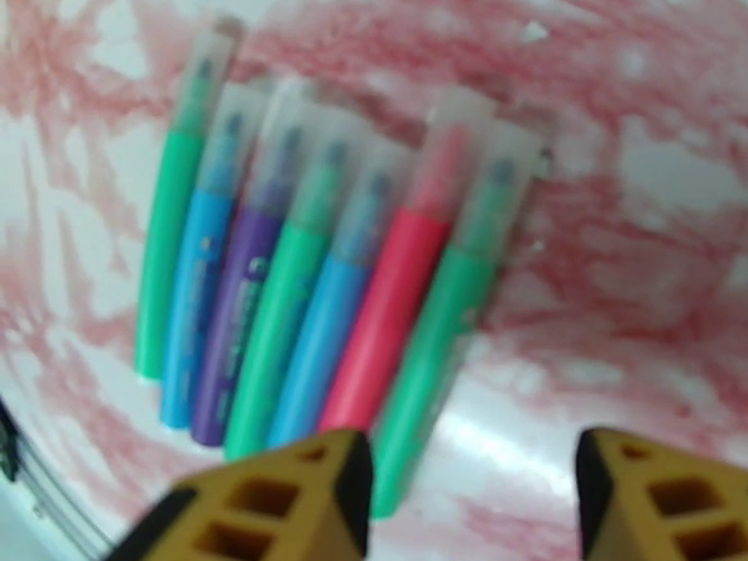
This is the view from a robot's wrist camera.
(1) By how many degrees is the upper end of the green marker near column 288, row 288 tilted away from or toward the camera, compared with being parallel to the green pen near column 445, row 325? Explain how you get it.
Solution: Ends: upper column 350, row 112; lower column 241, row 463
Axis, lower to upper (right, down, forward): (0.34, -0.90, -0.26)
Other ends: upper column 519, row 126; lower column 372, row 517
Other axis, lower to upper: (0.32, -0.92, -0.23)
Result: 2° toward
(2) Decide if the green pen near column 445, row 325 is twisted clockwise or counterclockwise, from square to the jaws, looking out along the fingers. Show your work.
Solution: Ends: upper column 519, row 126; lower column 372, row 517
Axis, lower to upper (right, down, forward): (0.32, -0.92, -0.23)
Fingers: (0.16, -0.59, 0.79)
Result: clockwise
